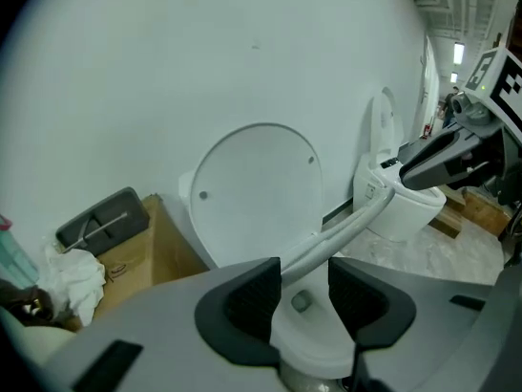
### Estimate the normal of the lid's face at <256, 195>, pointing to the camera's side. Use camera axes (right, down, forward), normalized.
[0.42, 0.36, -0.83]

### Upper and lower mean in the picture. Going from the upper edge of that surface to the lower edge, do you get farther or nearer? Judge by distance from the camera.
Farther.

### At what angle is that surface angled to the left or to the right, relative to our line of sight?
25° to the right.

